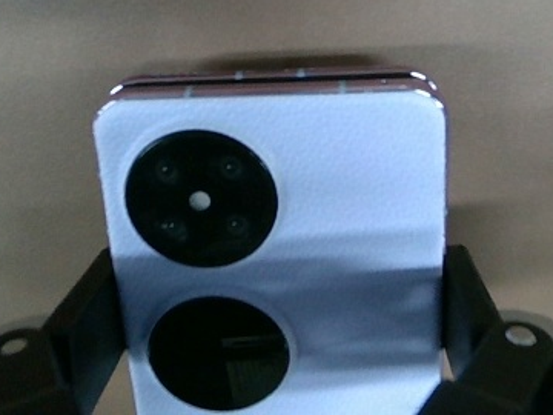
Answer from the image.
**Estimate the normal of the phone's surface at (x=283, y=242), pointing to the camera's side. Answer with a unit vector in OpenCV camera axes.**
[-0.01, 0.47, -0.88]

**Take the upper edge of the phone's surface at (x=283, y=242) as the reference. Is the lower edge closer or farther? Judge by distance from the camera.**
Farther

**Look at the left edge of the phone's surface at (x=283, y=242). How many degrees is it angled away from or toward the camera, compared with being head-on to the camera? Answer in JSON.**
{"direction": "none", "degrees": 0}

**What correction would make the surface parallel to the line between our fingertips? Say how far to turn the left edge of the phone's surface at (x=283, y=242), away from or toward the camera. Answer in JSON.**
{"turn": "away", "degrees": 3}

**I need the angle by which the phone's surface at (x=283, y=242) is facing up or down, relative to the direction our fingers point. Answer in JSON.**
{"direction": "down", "degrees": 6}

